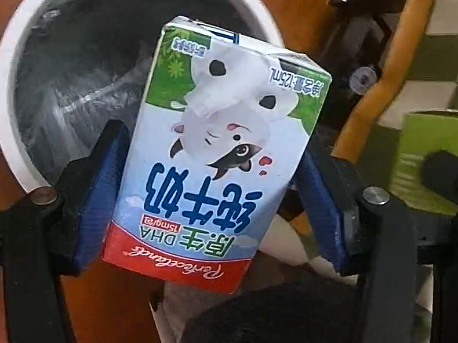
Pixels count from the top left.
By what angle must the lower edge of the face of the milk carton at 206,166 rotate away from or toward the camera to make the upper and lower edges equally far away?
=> Turn it 28 degrees toward the camera
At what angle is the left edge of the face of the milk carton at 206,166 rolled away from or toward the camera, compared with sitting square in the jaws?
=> 3 degrees toward
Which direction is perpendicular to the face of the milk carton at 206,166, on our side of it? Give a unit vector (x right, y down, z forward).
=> [0.11, 0.48, -0.87]
